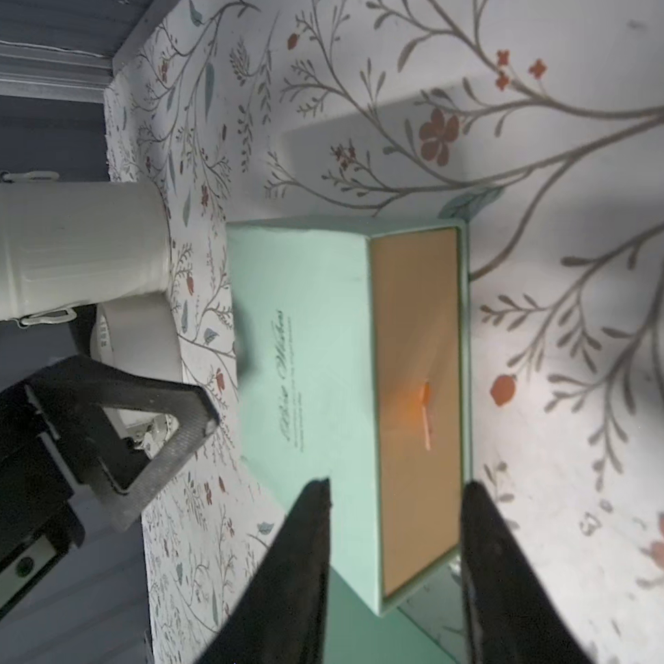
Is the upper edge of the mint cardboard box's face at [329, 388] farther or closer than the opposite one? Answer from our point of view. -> Closer.
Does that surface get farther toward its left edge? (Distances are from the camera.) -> Yes.
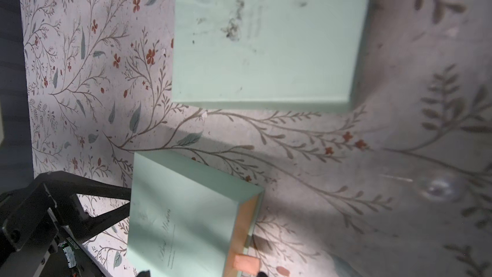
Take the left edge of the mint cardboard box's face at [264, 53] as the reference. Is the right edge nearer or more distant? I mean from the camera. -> Nearer.
